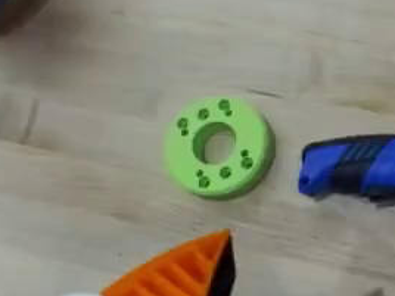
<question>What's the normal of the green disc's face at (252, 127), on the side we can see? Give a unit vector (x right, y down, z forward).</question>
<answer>[-0.39, -0.34, -0.86]</answer>
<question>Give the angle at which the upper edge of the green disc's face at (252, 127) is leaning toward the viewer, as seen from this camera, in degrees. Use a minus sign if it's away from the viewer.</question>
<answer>-23</answer>
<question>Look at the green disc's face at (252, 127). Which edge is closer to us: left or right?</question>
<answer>The right edge</answer>
